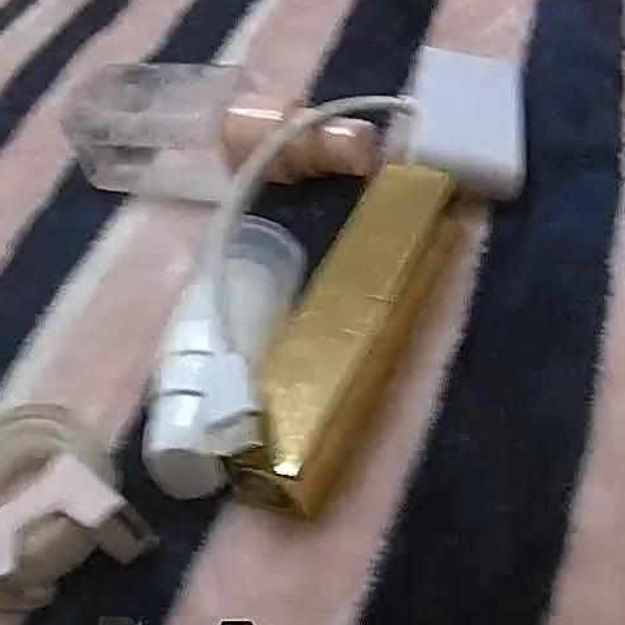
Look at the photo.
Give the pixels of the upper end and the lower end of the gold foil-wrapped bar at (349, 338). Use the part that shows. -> (421, 163) and (271, 512)
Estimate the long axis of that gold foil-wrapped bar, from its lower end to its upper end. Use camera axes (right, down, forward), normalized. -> [0.36, -0.76, 0.54]
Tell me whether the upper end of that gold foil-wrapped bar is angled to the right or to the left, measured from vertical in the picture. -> to the right
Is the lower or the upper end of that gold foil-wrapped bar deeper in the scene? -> the upper end
